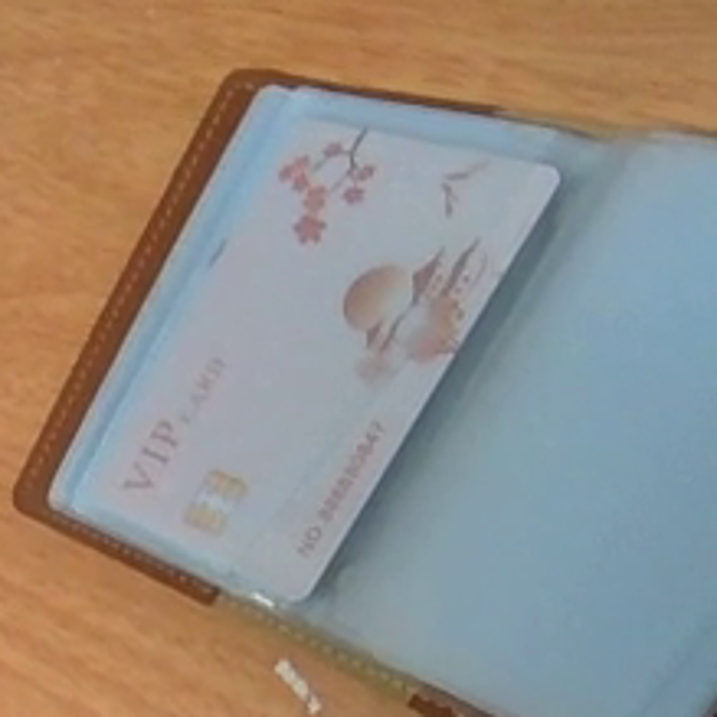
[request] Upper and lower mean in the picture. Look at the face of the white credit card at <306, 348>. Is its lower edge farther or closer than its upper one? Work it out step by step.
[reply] Normal (right, down, forward): (-0.34, -0.37, -0.87)
Result: closer
